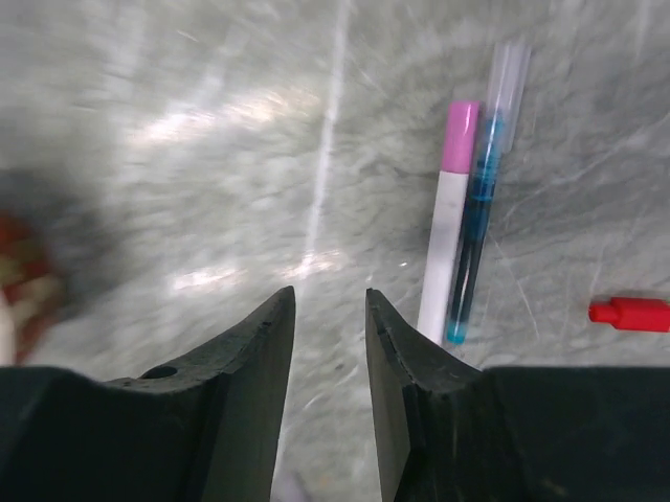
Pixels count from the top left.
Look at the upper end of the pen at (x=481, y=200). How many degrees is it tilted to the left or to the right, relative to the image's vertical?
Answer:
12 degrees right.
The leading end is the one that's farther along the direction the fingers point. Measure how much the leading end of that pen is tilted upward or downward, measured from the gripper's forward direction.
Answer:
59 degrees up.
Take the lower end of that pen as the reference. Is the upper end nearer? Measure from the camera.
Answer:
Yes.
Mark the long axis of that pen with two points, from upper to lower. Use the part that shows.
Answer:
(x=515, y=40) and (x=450, y=342)
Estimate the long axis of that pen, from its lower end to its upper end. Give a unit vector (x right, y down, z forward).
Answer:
[0.10, -0.94, -0.33]
